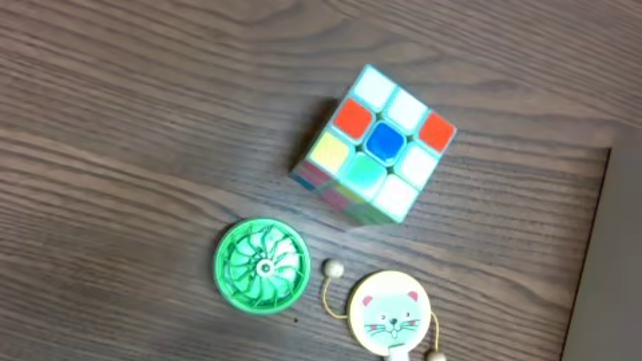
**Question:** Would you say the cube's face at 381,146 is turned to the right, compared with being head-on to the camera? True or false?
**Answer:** true

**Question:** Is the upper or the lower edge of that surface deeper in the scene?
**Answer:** upper

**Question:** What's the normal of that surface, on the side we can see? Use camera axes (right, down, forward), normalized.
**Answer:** (0.20, -0.12, -0.97)

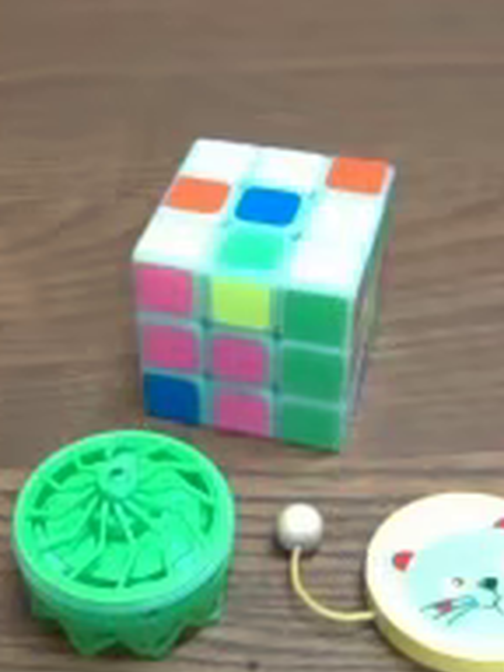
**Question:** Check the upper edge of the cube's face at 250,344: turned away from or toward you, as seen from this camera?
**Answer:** toward

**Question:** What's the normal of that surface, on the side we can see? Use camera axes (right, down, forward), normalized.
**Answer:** (-0.26, 0.64, -0.73)

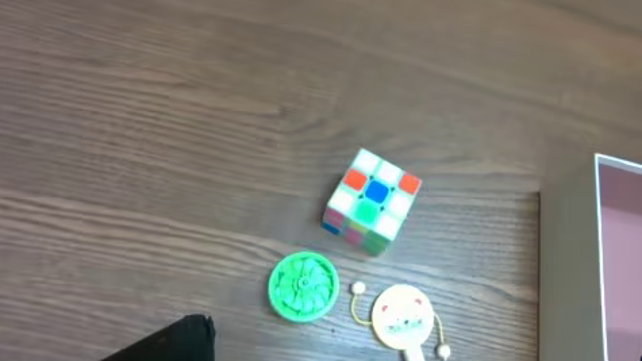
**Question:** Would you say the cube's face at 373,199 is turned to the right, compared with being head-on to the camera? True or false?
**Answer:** true

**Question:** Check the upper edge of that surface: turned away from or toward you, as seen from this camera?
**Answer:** away

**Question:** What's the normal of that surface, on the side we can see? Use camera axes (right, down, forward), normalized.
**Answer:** (0.07, -0.36, -0.93)

